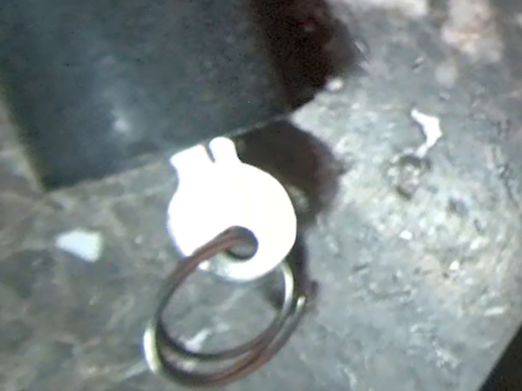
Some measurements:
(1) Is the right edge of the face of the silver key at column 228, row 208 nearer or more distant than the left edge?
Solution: nearer
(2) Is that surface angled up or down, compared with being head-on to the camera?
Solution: down
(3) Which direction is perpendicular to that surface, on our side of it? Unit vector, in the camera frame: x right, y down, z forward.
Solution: x=-0.47, y=0.40, z=-0.79
